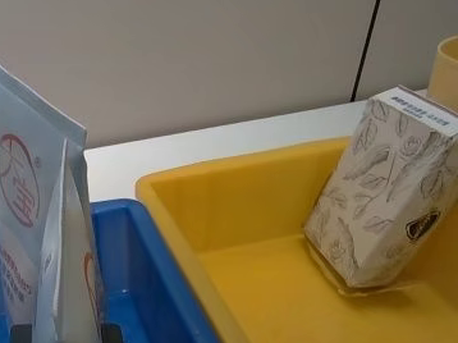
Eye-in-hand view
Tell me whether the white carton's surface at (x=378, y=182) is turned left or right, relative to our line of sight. left
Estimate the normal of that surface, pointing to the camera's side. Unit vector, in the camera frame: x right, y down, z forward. (-0.87, -0.04, -0.49)
